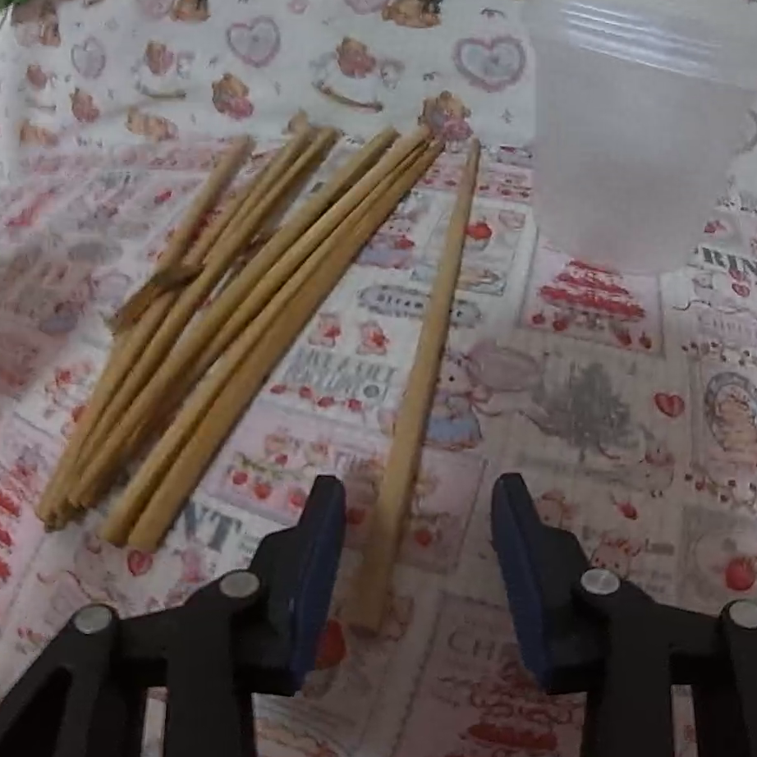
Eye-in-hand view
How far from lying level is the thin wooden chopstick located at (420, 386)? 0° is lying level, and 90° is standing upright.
0°
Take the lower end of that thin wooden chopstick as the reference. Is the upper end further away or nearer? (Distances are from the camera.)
further away
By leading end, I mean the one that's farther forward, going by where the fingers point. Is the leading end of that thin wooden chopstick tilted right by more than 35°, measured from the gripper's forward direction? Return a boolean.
false
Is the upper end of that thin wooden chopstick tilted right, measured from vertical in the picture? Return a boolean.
true
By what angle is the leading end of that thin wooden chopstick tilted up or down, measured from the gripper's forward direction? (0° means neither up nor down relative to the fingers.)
36° up
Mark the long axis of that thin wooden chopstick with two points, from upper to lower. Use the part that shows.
(477, 141) and (362, 630)
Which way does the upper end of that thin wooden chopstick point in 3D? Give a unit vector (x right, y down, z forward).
(0.24, -0.78, 0.57)
